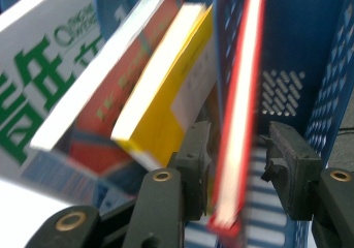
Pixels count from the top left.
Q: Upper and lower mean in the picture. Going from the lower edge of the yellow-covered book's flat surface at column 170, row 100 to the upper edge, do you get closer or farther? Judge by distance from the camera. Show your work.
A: Normal (right, down, forward): [0.84, 0.18, -0.52]
Result: Closer.
